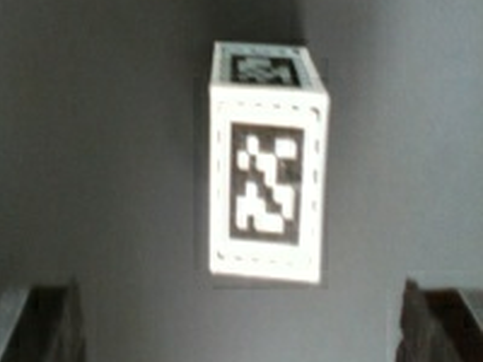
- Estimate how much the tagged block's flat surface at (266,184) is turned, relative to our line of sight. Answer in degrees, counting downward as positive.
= 23
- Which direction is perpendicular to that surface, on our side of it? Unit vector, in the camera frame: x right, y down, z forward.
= x=0.01, y=0.38, z=-0.92
